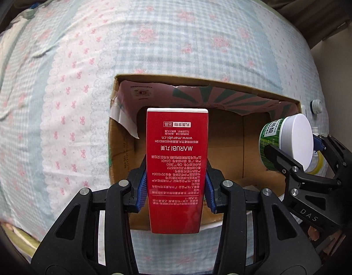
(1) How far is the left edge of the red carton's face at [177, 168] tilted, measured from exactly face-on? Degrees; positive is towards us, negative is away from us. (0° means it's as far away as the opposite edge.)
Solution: 3
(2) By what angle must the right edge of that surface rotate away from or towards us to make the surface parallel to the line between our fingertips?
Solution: turn it towards us by 1 deg
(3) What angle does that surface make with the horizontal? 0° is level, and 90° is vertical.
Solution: 7 deg
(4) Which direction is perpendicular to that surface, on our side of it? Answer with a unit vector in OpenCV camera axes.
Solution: x=0.04, y=0.06, z=-1.00
